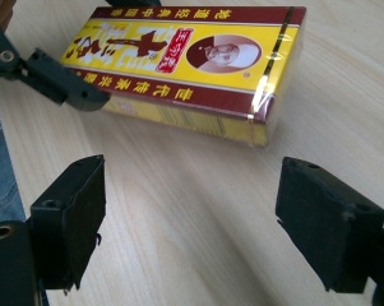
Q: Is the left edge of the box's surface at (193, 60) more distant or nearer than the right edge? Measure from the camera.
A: more distant
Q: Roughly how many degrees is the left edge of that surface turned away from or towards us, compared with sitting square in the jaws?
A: 20 degrees away
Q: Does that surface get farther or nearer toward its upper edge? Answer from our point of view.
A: farther
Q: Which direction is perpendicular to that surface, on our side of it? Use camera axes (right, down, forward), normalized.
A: (-0.25, -0.42, -0.87)
